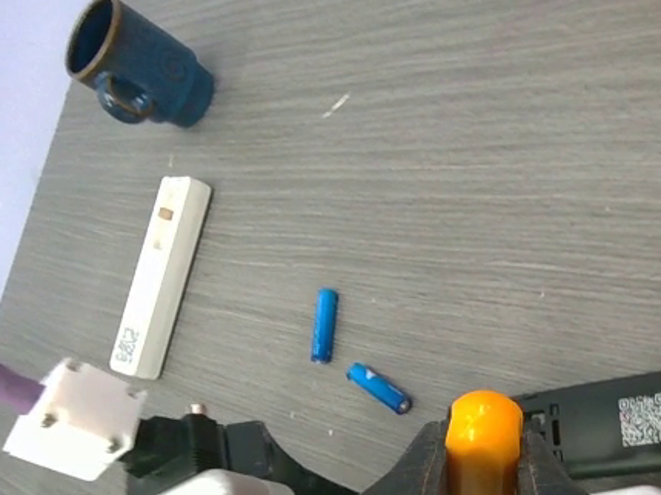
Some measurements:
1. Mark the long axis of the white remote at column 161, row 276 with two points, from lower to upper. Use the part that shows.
column 133, row 376 and column 188, row 177
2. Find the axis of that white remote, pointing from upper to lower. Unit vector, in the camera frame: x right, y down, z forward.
[-0.26, 0.95, -0.20]
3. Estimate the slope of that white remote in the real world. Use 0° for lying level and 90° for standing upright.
0 degrees
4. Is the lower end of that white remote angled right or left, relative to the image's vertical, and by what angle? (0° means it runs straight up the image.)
left by 15 degrees
